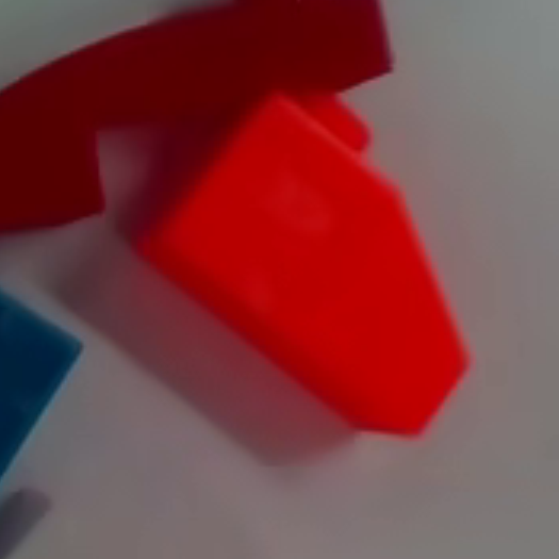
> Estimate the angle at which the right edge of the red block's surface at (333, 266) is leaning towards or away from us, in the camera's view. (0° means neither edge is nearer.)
Away by 17 deg
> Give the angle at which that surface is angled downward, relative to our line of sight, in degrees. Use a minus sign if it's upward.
0
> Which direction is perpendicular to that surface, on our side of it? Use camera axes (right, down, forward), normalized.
x=0.26, y=0.00, z=-0.96
